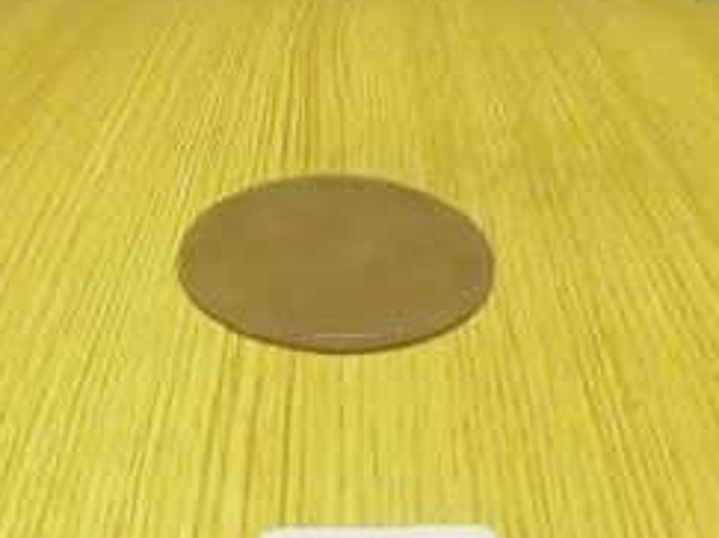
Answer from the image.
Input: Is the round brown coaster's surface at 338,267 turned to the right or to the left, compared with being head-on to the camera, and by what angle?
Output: to the right by 4°
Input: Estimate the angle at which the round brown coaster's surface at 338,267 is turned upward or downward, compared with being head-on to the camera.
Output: upward by 55°
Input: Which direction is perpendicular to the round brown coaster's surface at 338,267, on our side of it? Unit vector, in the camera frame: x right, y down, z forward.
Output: (0.06, -0.82, -0.57)
